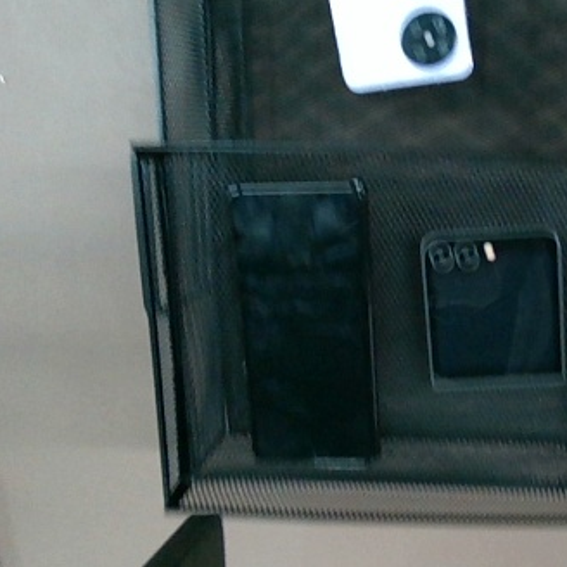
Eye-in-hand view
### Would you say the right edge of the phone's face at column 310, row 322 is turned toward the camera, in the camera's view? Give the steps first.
Normal (right, down, forward): (-0.27, 0.23, -0.94)
Result: Yes

